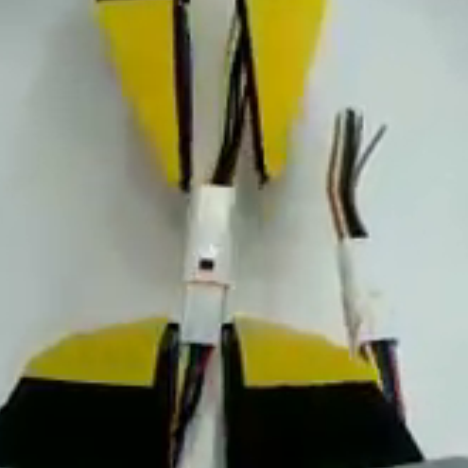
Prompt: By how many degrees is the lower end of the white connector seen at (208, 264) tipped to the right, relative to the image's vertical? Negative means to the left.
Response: -4

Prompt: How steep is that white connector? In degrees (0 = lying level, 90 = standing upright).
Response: 17 degrees

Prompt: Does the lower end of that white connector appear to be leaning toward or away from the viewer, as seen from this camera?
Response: Toward

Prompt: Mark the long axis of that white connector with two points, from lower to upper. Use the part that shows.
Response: (202, 343) and (213, 185)

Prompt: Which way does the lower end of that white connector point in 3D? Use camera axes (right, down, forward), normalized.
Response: [-0.04, 0.92, -0.38]

